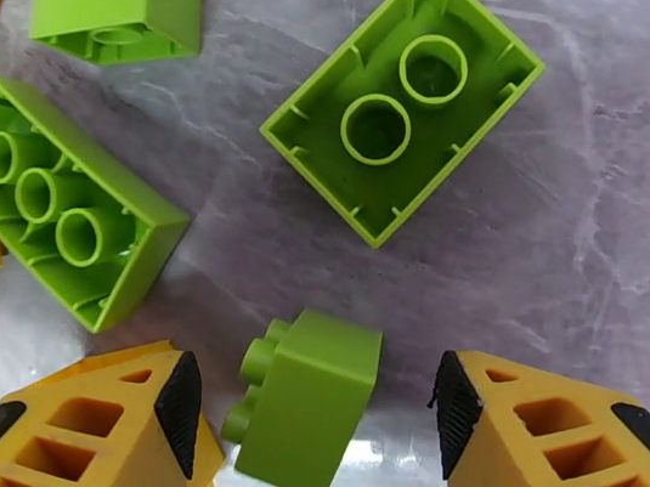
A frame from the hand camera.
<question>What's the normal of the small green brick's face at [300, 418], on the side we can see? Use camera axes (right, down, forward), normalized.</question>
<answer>x=-0.09, y=0.16, z=-0.98</answer>
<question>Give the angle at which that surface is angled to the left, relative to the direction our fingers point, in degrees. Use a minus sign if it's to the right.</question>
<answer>7</answer>
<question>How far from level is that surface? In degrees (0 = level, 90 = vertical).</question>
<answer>3 degrees</answer>
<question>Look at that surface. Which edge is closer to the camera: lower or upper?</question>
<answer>the upper edge</answer>
